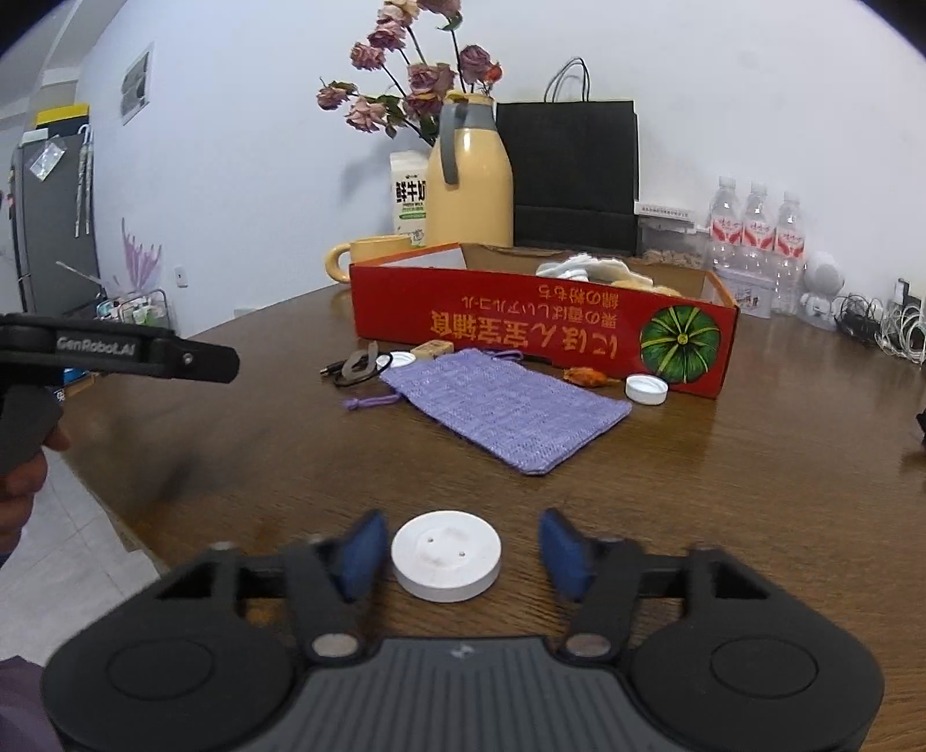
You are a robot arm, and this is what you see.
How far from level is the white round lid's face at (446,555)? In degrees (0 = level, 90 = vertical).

6 deg.

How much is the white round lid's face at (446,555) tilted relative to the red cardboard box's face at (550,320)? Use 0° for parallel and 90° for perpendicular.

87 deg.

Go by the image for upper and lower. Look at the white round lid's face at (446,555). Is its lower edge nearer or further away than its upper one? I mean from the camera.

Nearer.

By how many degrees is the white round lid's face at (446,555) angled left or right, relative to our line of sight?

5 deg left.

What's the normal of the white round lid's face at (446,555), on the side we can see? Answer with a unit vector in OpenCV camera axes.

x=-0.04, y=-0.88, z=-0.48

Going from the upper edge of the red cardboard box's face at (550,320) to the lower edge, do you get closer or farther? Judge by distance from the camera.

Farther.

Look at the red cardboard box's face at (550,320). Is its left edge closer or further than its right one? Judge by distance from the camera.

Further.

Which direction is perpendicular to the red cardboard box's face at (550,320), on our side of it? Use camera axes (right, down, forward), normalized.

x=-0.44, y=0.40, z=-0.81

